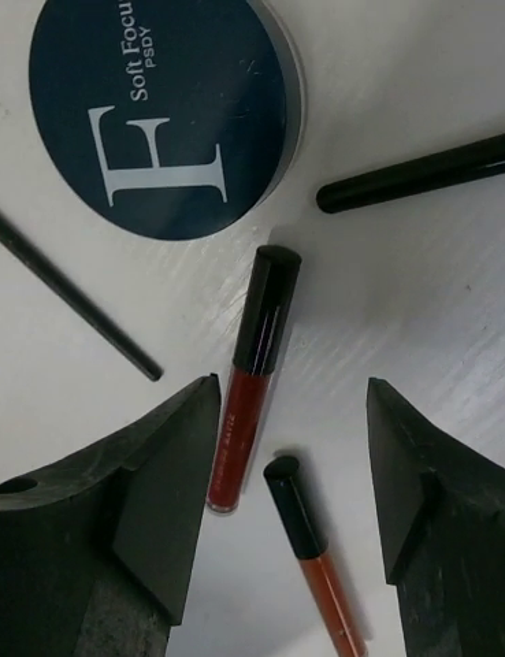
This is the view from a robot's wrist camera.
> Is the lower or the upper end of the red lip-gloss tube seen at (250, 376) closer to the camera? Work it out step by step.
Ends: lower (220, 513); upper (280, 246)
Axis, upper to lower (right, down, forward): [-0.18, 0.85, 0.49]
Result: Upper.
